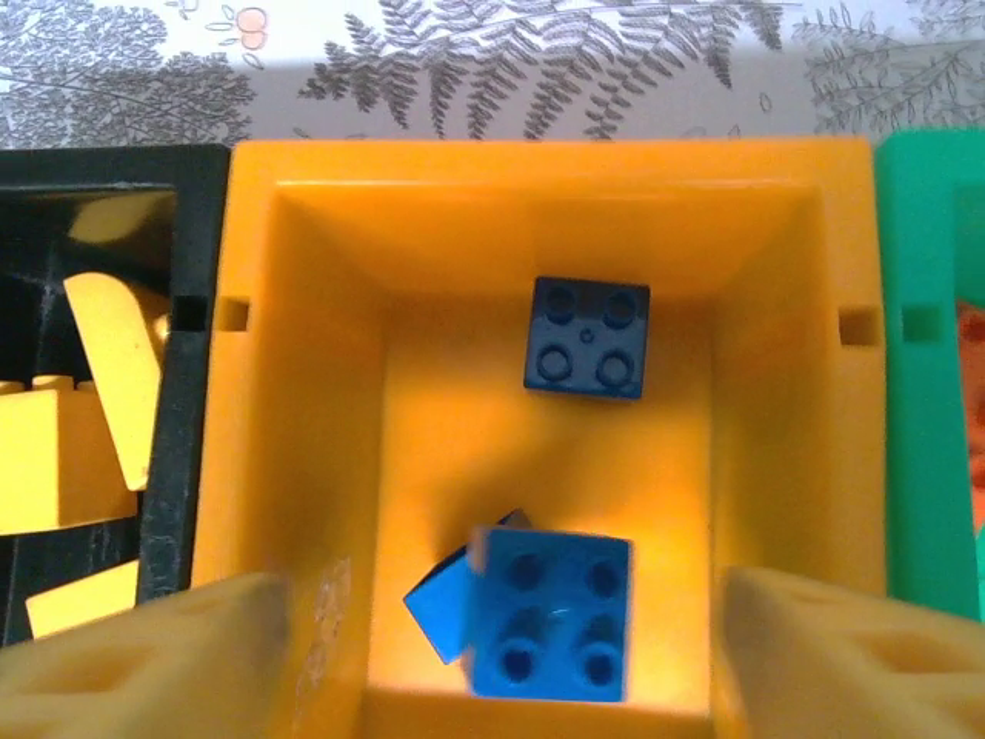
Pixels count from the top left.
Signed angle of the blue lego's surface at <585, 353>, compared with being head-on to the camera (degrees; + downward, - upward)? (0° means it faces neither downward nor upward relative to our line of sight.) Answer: -8
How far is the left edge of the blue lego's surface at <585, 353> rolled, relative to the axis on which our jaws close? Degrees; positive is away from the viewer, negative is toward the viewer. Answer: 7
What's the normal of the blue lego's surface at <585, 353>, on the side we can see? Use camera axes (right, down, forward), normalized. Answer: [-0.13, -0.11, -0.99]
